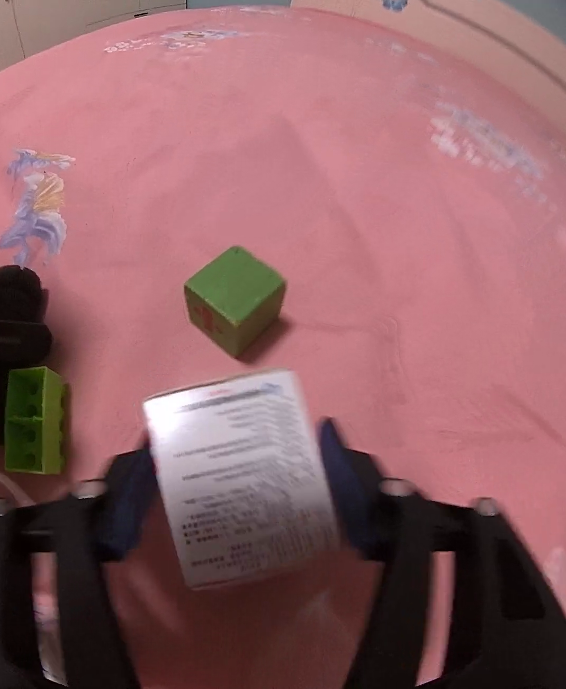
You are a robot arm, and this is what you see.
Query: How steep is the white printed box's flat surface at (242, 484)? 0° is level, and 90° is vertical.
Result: 2°
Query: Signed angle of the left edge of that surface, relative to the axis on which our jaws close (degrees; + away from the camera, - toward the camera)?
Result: -3
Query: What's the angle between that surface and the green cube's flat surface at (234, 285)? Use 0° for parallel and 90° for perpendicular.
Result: 4°
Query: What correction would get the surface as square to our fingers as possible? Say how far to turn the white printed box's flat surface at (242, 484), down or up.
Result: Turn it down by 37°
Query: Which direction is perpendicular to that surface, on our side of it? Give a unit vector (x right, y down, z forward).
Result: (0.17, -0.38, -0.91)
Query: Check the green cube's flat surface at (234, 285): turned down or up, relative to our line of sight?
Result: Up
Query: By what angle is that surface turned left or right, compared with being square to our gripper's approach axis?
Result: Right by 2°
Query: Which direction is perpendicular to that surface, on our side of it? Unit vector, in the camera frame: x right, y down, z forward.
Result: (0.14, -0.43, -0.89)
